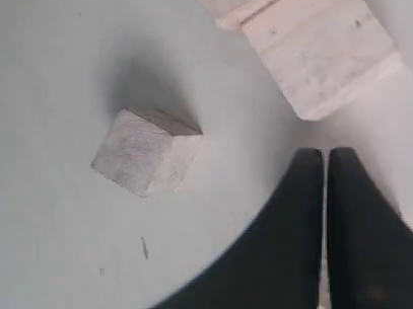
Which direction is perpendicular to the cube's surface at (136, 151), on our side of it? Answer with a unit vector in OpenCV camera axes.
[-0.39, 0.04, -0.92]
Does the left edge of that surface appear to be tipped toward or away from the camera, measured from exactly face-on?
Away from the camera
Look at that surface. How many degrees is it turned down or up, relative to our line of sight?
Down by 2°
